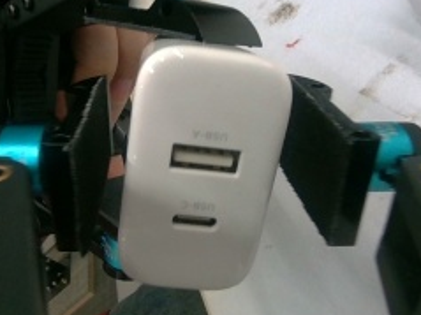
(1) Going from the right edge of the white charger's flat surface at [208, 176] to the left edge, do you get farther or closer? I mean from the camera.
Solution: closer
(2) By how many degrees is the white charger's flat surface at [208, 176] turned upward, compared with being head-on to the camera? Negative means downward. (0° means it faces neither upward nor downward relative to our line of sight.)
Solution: -23
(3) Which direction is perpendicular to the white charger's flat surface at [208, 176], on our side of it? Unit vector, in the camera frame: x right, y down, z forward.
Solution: [0.14, 0.34, -0.93]
